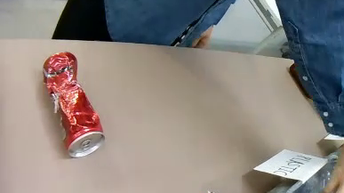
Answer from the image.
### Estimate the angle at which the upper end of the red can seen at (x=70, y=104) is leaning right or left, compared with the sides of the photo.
Left by 21°

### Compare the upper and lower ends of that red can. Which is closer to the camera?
The lower end

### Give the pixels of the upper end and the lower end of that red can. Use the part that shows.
(x=53, y=54) and (x=91, y=153)

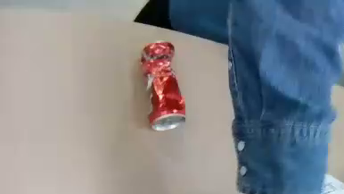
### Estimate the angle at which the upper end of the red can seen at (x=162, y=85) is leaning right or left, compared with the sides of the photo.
Left by 11°

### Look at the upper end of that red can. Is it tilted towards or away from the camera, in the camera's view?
Away from the camera

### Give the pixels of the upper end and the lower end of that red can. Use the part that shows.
(x=154, y=42) and (x=171, y=128)

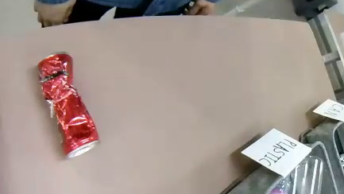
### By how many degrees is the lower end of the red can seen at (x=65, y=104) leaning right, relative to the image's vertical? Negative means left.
20

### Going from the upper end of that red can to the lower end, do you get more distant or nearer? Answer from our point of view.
Nearer

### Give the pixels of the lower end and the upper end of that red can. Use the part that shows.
(x=84, y=152) and (x=49, y=56)

